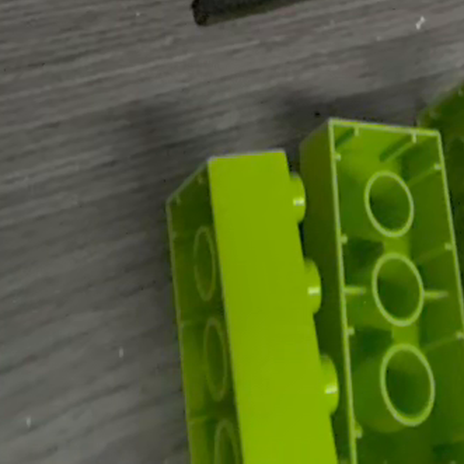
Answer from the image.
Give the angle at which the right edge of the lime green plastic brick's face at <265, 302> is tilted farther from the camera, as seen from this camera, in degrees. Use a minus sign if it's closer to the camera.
23
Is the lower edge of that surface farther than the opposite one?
no
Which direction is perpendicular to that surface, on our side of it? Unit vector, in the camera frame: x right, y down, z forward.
[0.36, -0.23, -0.91]
